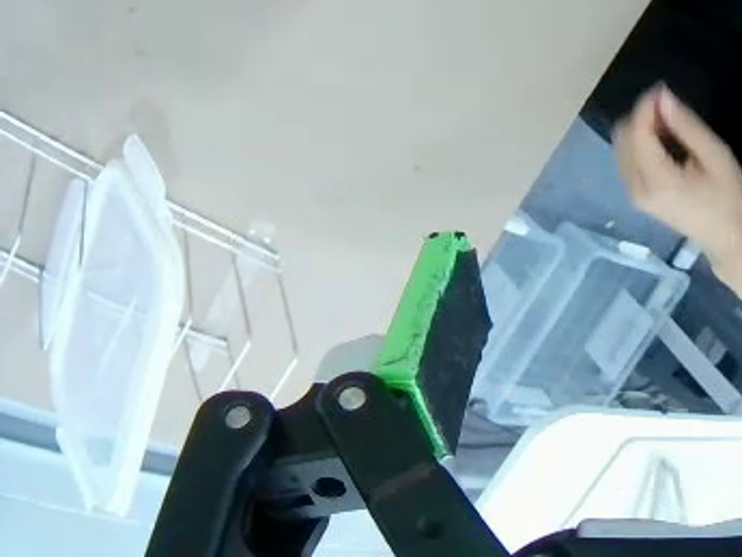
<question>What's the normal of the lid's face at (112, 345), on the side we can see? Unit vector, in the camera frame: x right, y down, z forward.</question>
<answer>(-0.82, -0.17, -0.55)</answer>
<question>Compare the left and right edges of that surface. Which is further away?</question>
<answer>Left.</answer>
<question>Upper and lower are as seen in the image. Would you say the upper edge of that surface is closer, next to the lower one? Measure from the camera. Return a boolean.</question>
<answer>False</answer>
